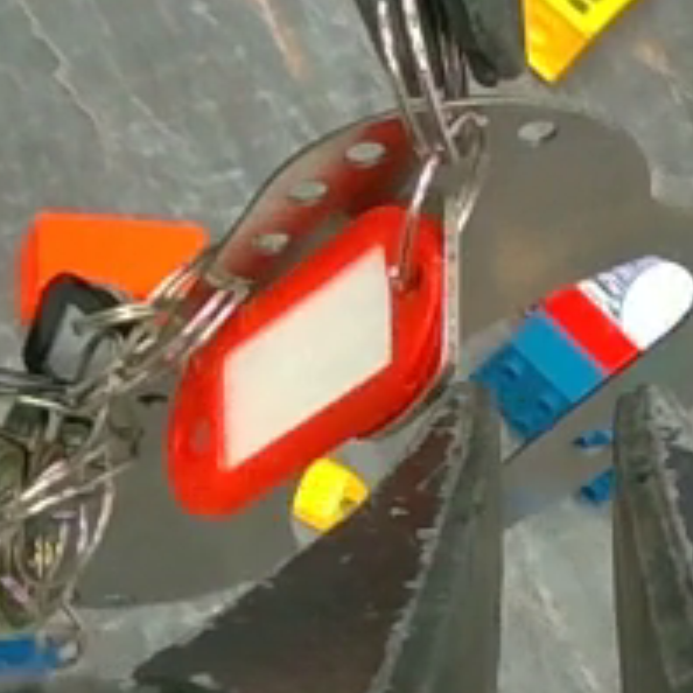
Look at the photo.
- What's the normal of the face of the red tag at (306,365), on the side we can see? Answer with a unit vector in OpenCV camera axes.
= [-0.78, -0.14, -0.61]
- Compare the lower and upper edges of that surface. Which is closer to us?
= The lower edge
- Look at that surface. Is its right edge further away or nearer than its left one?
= Nearer
